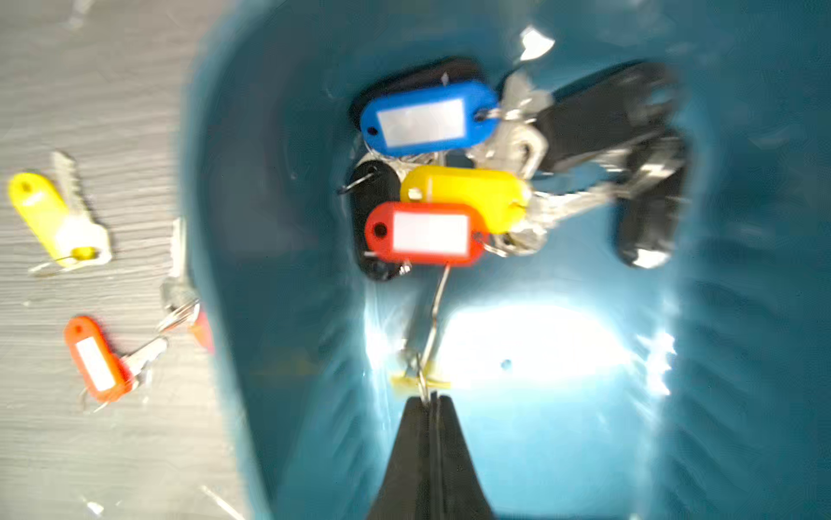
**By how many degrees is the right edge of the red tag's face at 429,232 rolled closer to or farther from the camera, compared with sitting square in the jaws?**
closer by 8 degrees

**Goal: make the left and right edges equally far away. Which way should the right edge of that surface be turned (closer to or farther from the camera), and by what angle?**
turn it farther from the camera by 6 degrees

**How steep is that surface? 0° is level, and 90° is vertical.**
6 degrees

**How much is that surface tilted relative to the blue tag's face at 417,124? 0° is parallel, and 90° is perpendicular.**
27 degrees

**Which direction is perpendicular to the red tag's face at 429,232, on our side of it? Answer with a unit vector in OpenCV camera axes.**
[-0.15, 0.17, -0.97]

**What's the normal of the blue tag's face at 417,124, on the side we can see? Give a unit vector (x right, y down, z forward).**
[-0.14, 0.60, -0.79]

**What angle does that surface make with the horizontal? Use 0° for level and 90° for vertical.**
21 degrees

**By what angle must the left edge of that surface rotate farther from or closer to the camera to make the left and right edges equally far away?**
turn it closer to the camera by 8 degrees

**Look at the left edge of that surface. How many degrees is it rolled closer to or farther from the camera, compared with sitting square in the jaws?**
farther by 7 degrees

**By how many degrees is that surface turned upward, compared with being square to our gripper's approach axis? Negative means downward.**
-9

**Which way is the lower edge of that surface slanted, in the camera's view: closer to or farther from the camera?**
farther

